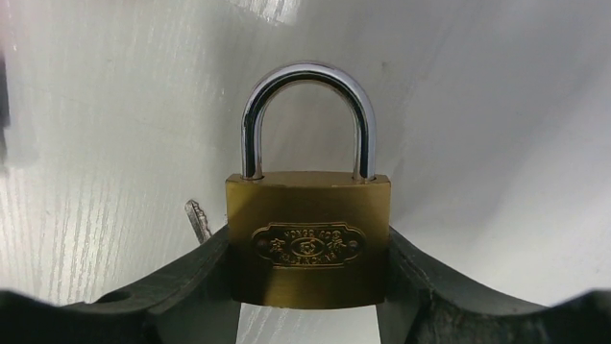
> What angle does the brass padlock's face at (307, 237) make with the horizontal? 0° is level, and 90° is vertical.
23 deg
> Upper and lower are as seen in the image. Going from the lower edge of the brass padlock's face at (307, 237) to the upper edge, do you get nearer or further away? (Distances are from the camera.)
nearer
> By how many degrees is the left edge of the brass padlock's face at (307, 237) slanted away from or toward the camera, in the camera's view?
3 deg away
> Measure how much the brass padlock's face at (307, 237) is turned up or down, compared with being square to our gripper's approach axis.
42 deg up
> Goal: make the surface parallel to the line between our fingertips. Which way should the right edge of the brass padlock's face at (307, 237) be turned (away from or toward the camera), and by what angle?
turn it 2 deg away from the camera
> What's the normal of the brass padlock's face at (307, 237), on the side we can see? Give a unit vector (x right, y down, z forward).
(-0.05, 0.11, -0.99)
